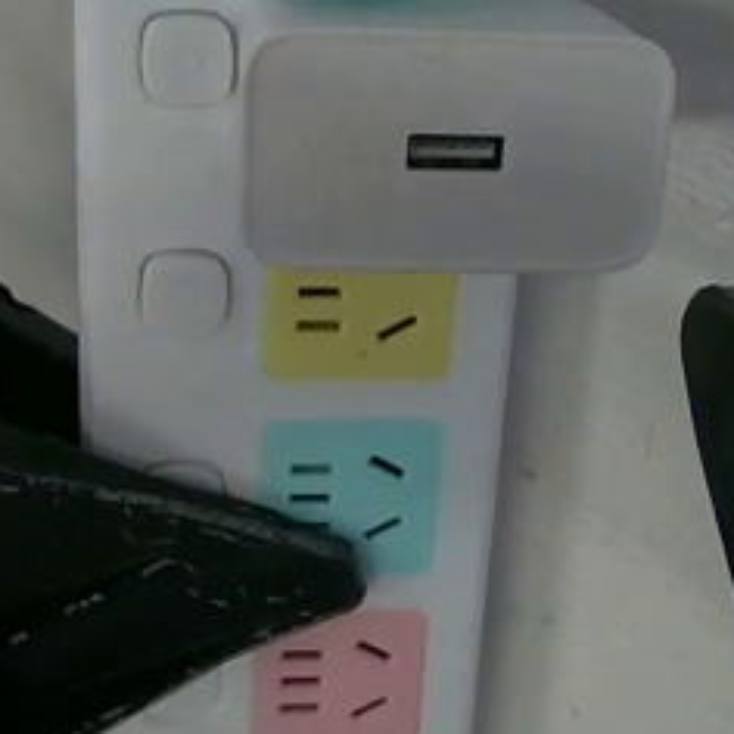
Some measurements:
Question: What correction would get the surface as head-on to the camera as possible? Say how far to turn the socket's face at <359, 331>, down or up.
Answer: Turn it up by 24°.

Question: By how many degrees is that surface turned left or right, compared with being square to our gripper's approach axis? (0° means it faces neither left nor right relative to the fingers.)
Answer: Right by 8°.

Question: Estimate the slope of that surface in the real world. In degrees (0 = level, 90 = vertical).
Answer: 47°.

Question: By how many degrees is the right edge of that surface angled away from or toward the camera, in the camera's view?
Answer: Away from the camera by 8°.

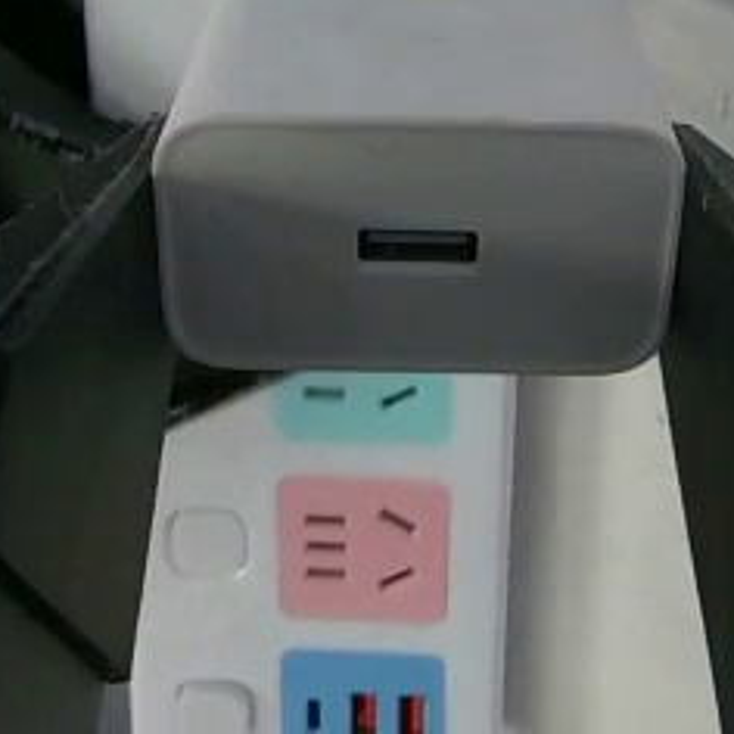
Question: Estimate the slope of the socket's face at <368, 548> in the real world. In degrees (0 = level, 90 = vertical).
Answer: 45°.

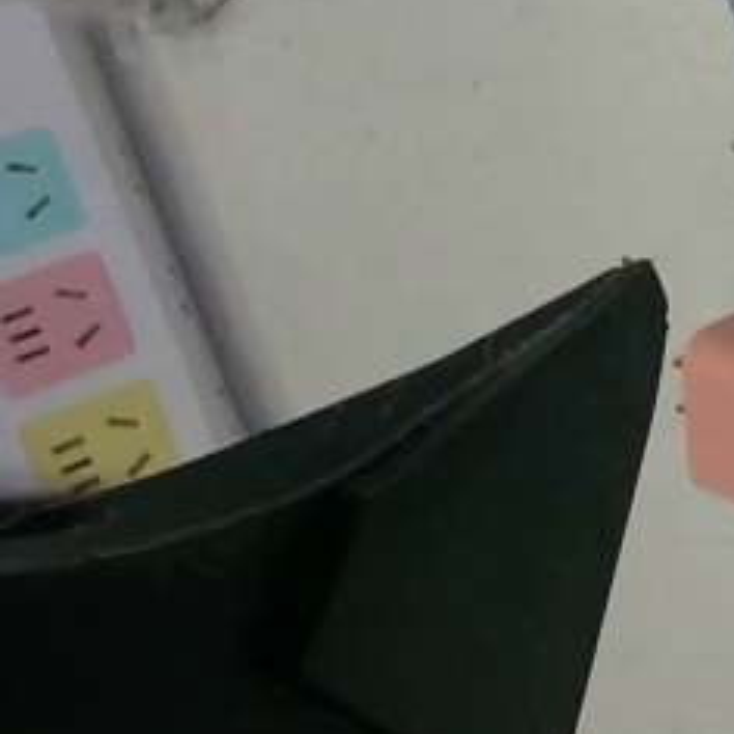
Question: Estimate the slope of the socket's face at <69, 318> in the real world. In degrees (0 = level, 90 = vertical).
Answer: 46°.

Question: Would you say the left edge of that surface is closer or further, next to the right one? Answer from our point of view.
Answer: Further.

